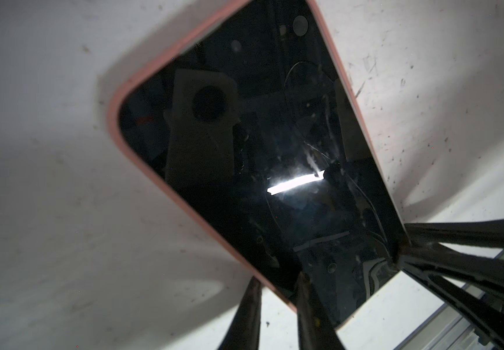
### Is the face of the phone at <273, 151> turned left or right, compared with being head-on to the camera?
Right

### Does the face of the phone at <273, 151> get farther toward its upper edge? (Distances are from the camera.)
No

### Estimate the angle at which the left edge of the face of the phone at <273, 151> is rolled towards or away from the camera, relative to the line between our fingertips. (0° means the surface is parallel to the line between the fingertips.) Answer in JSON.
{"direction": "towards", "degrees": 18}

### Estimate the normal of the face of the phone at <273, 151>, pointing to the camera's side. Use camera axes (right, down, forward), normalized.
(0.20, 0.26, -0.94)

